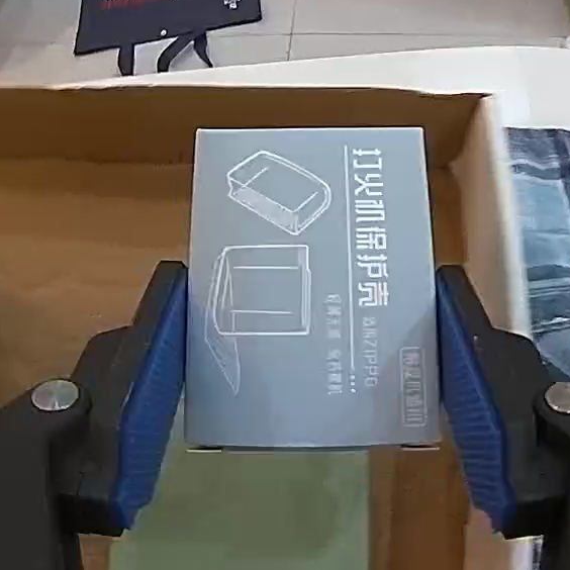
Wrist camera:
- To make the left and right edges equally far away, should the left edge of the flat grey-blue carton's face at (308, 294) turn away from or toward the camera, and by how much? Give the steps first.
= Normal (right, down, forward): (-0.06, -0.18, -0.98)
Result: Turn it 1 degree toward the camera.
